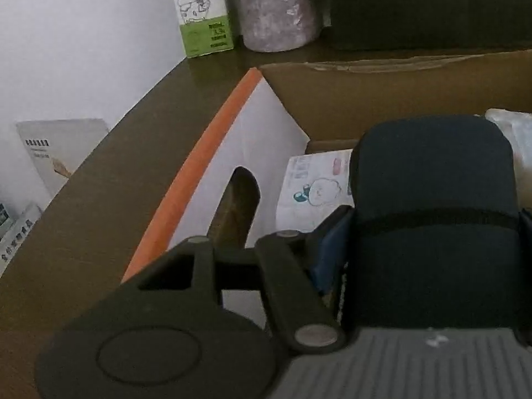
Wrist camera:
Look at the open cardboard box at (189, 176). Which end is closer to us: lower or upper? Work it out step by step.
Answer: Ends: upper (258, 70); lower (132, 286)
Axis, lower to upper (right, down, forward): (0.25, -0.67, 0.70)
Result: Lower.
